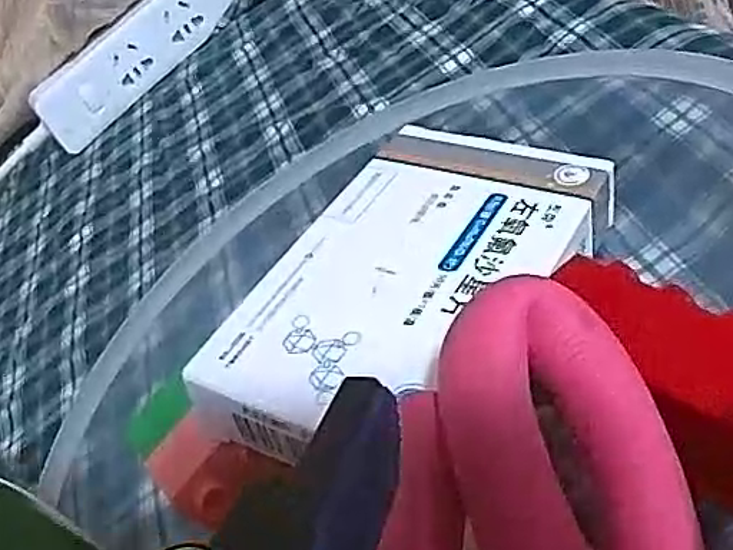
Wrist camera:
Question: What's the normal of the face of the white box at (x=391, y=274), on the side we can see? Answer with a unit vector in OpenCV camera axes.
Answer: x=-0.22, y=-0.73, z=-0.64

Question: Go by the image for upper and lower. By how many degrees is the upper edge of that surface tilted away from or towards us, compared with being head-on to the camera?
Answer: away by 48°

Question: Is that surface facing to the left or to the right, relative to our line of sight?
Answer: left

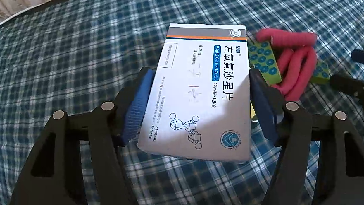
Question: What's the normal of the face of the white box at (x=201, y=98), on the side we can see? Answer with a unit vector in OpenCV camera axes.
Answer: x=-0.14, y=-0.36, z=-0.92

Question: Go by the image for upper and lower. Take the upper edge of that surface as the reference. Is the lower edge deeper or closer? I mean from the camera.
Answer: closer

